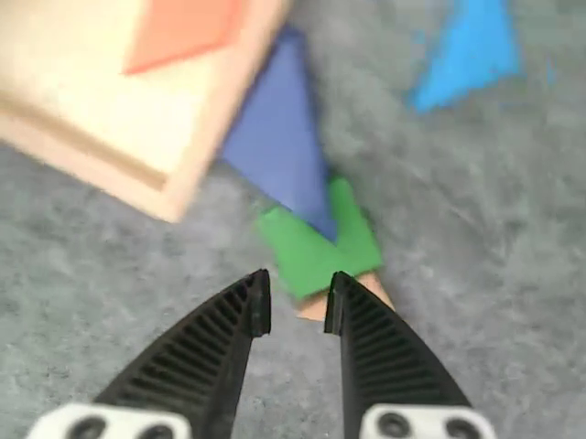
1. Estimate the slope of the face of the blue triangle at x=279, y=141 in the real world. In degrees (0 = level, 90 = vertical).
15°.
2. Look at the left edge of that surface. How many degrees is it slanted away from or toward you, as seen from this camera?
13° away from me.
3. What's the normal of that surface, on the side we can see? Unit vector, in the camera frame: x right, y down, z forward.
(-0.19, 0.18, -0.96)
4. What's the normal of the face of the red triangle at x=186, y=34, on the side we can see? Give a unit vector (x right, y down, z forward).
(-0.02, 0.37, -0.93)
